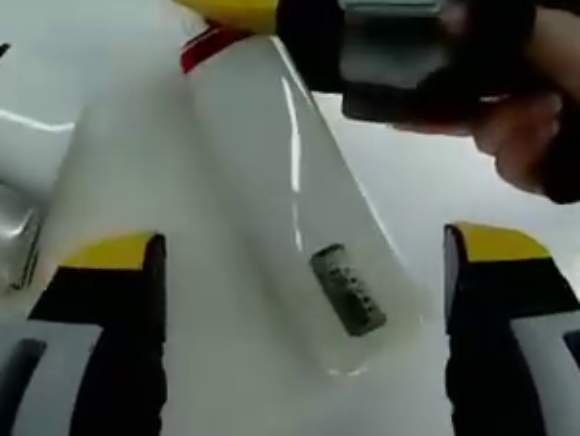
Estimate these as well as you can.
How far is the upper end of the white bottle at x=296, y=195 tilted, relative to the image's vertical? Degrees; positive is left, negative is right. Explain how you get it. Ends: upper x=217, y=25; lower x=383, y=358
Result: 26
